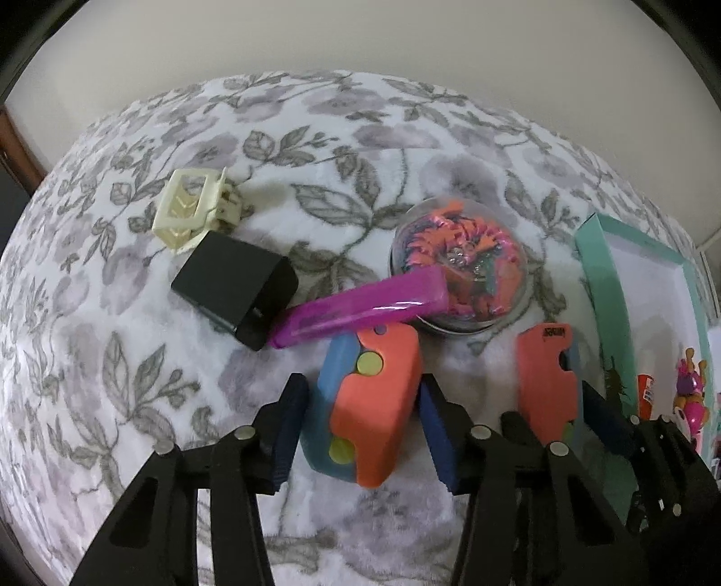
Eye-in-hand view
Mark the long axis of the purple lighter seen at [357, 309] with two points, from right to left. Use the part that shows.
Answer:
[447, 286] and [266, 333]
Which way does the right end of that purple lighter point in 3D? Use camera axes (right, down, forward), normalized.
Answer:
(0.91, -0.25, -0.33)
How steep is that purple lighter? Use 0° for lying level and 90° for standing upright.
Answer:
26°.
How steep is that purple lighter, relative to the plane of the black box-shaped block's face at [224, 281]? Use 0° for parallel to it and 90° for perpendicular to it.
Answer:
21°.
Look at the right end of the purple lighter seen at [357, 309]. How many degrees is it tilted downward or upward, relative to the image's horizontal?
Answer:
Up by 14°.
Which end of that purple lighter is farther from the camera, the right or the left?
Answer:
Left.
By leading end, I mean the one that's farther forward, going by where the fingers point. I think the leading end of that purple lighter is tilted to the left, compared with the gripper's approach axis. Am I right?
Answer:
Yes.
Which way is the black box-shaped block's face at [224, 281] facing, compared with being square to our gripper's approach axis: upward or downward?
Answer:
Up.
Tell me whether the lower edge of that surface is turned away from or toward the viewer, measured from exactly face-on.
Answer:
Toward.
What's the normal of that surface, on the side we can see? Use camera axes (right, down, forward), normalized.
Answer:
(-0.05, -0.43, -0.90)
